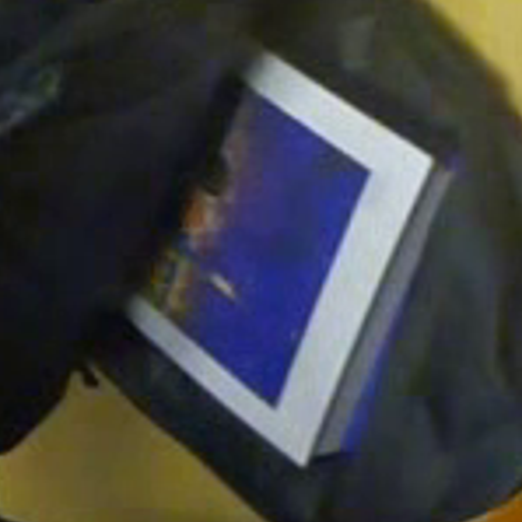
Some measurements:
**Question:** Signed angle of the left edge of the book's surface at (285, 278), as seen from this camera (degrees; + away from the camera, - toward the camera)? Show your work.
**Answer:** Normal (right, down, forward): (-0.70, 0.17, -0.70)
Result: 44

